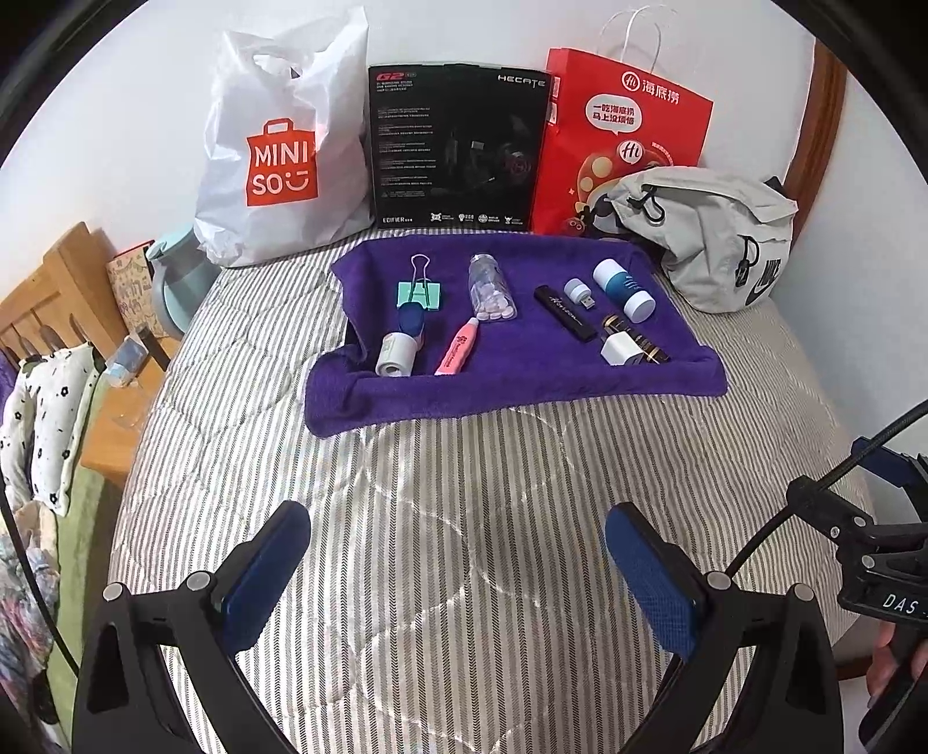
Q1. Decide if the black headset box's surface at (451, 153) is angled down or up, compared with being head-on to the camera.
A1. Down.

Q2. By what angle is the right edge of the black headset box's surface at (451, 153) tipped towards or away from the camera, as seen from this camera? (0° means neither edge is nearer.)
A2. Away from the camera by 2°.

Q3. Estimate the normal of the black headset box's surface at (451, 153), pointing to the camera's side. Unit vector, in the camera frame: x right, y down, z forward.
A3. (0.05, 0.77, -0.63)

